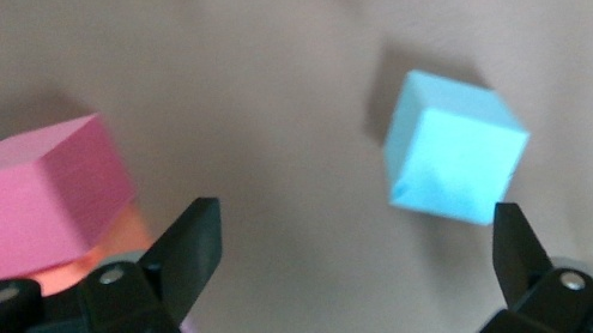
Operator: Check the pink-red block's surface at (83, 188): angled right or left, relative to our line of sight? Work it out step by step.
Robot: Normal (right, down, forward): [0.94, -0.20, -0.27]
Result: right
